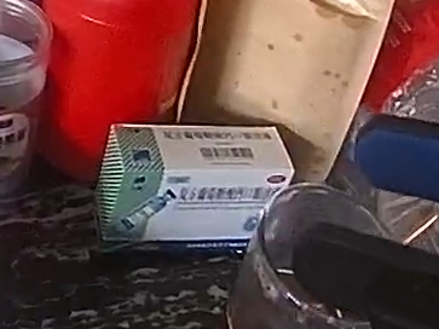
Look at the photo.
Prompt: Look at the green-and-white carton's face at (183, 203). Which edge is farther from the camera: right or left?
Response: Right

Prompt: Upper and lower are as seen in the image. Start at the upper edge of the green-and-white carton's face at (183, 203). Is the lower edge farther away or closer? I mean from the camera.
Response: Farther away

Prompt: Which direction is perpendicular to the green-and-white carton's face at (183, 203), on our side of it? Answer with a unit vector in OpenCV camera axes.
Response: [0.28, 0.66, -0.70]

